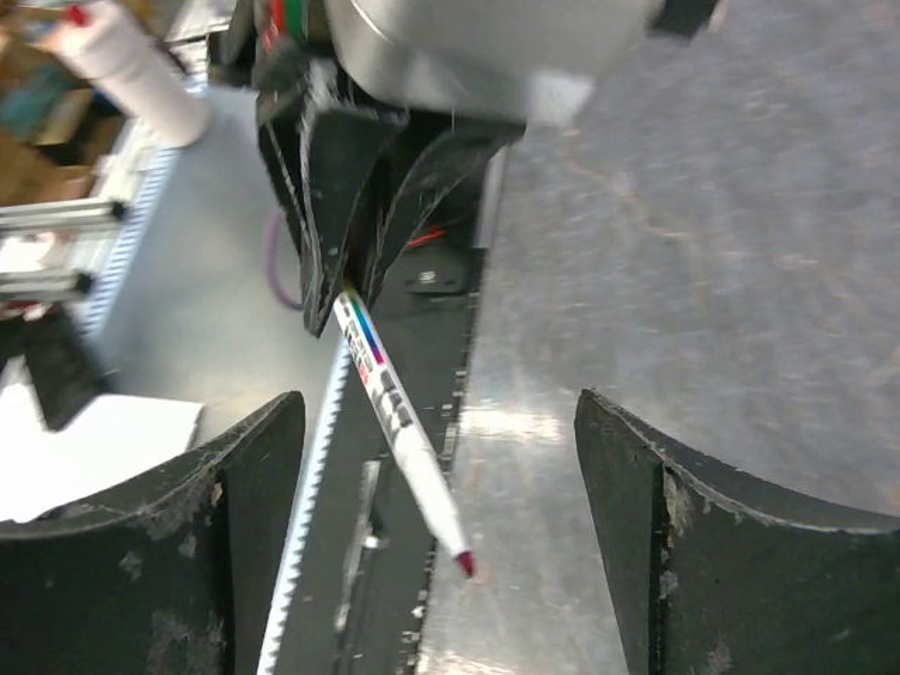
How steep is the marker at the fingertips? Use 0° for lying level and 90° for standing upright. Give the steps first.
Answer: Ends: upper x=340, y=288; lower x=469, y=577
Axis, lower to upper (right, down, forward): [-0.37, -0.56, 0.74]
Up: [-0.31, -0.40, -0.86]
Result: 18°
